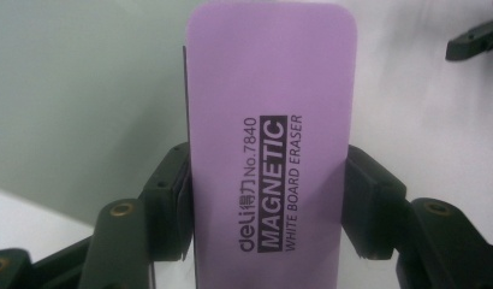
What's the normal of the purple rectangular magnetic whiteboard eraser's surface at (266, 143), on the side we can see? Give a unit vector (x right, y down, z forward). (0.09, 0.18, -0.98)
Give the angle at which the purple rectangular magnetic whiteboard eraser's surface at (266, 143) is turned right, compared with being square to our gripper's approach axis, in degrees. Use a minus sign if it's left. 4
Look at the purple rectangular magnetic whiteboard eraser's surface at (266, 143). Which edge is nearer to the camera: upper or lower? upper
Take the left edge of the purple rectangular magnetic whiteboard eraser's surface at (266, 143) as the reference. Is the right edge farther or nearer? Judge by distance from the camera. farther
